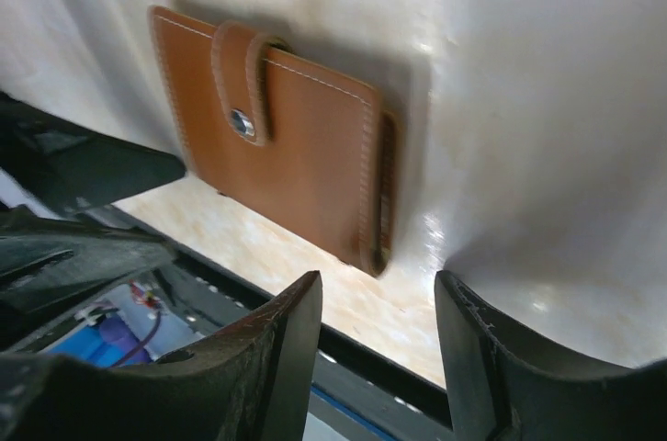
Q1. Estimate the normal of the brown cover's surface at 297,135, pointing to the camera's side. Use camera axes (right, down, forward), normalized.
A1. [-0.65, 0.54, -0.54]

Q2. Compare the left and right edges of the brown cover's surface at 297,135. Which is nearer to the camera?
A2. Right

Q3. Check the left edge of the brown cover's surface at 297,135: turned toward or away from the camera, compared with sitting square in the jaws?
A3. Away

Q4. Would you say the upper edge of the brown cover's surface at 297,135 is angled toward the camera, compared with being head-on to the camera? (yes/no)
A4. Yes

